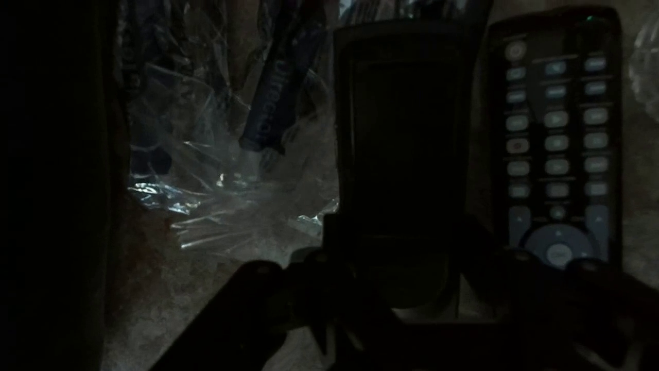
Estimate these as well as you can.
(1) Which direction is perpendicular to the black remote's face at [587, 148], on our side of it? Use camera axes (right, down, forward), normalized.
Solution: x=-0.31, y=0.07, z=-0.95
